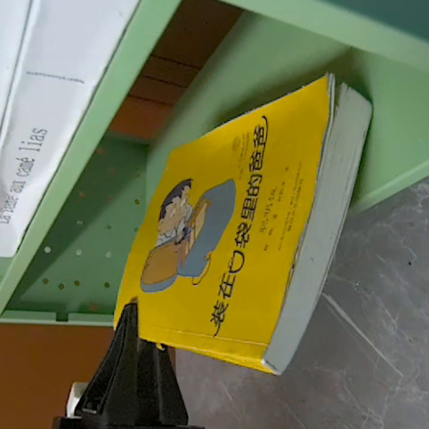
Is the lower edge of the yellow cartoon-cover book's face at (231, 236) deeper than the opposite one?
no
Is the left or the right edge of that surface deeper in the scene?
the left edge
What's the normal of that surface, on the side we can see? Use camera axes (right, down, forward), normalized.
x=-0.82, y=-0.37, z=-0.43
